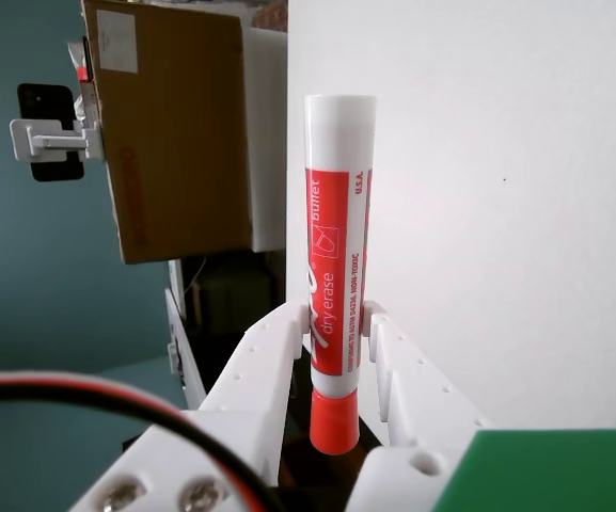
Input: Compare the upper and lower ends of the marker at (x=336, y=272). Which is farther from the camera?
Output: The lower end.
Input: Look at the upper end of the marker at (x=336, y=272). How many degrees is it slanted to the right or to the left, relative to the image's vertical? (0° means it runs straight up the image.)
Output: 1 deg to the right.
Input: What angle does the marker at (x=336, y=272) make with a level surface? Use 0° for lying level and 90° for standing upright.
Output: 4 deg.
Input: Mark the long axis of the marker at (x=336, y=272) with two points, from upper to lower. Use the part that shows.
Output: (x=339, y=94) and (x=333, y=454)
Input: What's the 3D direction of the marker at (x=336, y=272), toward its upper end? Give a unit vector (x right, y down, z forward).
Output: (-0.02, -0.91, -0.42)
